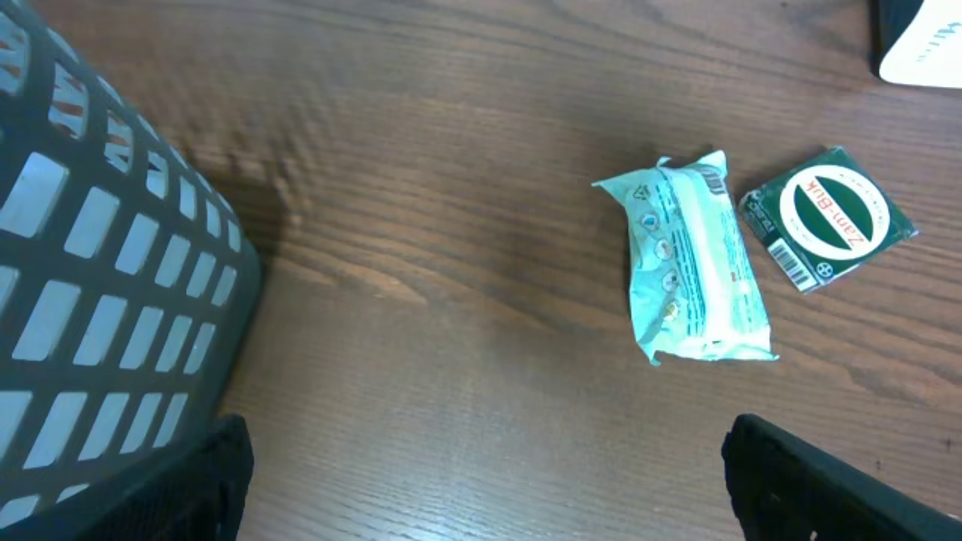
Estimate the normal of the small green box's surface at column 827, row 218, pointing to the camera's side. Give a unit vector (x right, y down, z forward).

(-0.17, -0.23, -0.96)

